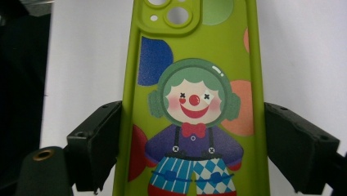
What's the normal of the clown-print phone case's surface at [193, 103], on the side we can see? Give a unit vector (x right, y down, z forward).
[0.00, -0.23, -0.97]
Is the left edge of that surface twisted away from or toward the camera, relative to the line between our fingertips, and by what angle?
0 degrees
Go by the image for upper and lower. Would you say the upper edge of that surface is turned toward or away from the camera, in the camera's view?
away
